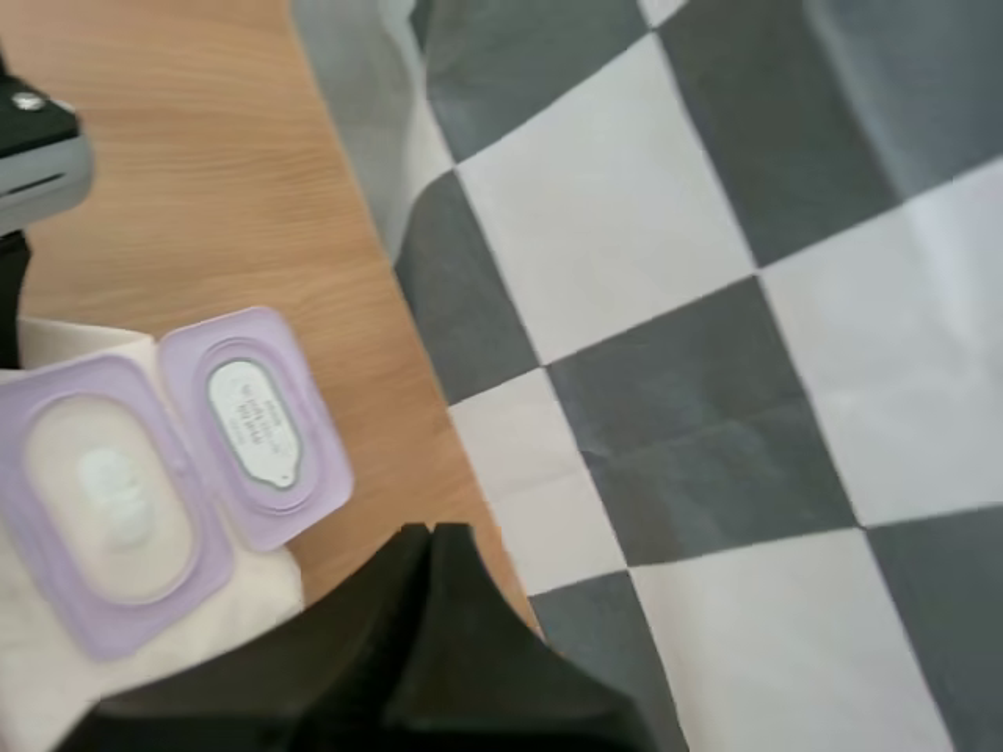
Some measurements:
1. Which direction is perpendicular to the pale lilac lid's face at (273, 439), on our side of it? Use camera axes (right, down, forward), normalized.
[0.74, -0.23, -0.64]
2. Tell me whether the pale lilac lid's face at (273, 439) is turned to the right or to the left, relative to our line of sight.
right
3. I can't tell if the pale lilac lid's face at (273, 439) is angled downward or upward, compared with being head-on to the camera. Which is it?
up
